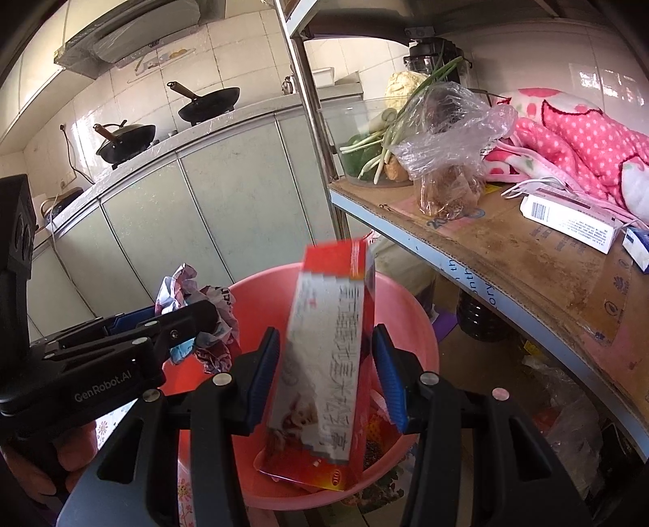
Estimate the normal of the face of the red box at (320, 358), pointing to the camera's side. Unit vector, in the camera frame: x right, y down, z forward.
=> x=-0.24, y=-0.52, z=-0.82
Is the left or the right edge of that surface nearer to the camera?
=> Right.
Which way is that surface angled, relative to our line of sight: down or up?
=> Up.
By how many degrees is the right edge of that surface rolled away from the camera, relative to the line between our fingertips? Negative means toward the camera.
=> -14
